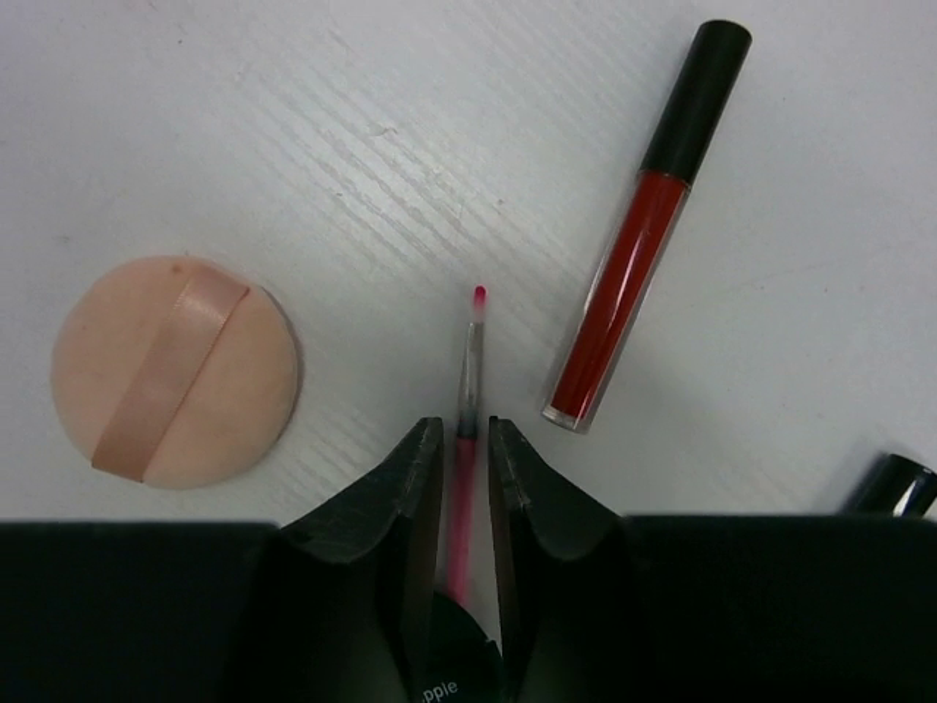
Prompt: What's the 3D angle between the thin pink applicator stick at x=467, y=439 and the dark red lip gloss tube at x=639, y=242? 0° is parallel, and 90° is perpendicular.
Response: 18°.

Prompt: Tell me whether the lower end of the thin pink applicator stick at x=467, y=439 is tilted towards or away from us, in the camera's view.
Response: Away from us.

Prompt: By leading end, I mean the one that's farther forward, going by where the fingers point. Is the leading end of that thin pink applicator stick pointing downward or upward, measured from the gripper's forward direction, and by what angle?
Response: Upward by 45°.

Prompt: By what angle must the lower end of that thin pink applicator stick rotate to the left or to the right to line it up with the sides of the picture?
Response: Turn it to the right by 4°.

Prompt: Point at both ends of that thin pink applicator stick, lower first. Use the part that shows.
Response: x=454, y=604 and x=478, y=286

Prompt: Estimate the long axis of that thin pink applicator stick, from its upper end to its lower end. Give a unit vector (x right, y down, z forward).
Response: x=-0.07, y=0.99, z=0.07

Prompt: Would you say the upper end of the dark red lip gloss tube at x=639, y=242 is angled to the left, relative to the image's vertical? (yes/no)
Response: No.

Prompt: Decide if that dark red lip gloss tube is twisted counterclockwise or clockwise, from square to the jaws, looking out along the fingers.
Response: Clockwise.

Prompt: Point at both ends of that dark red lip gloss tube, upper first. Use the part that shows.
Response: x=732, y=22 and x=561, y=426

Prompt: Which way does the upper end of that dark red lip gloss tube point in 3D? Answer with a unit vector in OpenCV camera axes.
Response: x=0.37, y=-0.92, z=-0.10

